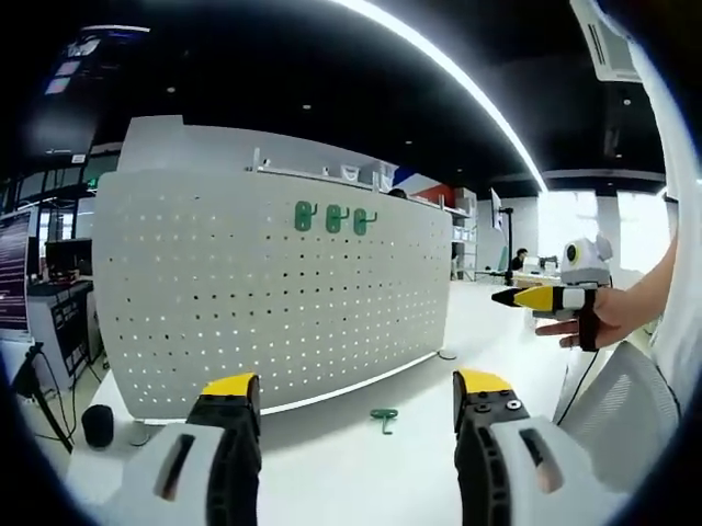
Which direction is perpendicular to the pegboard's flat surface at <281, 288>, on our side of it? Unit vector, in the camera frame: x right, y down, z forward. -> x=0.56, y=0.07, z=-0.82
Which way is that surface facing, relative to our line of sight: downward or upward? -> Down.
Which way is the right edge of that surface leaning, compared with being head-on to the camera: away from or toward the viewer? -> Away.
